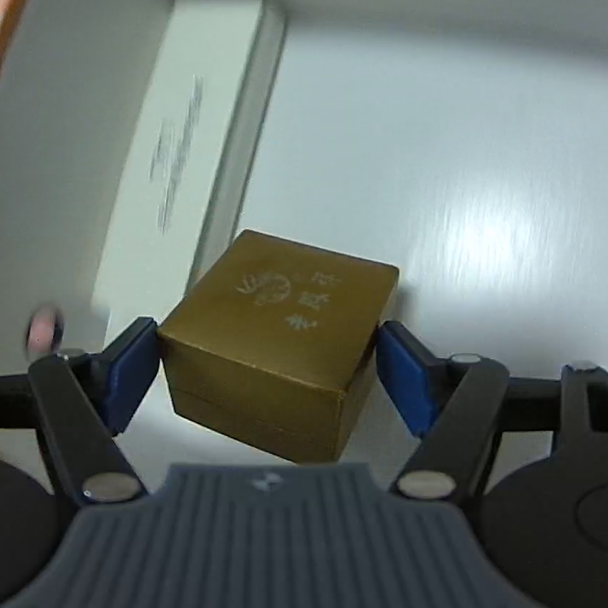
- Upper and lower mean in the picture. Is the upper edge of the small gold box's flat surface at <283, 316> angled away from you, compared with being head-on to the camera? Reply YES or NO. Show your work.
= Normal (right, down, forward): (0.02, -0.69, -0.72)
Result: YES
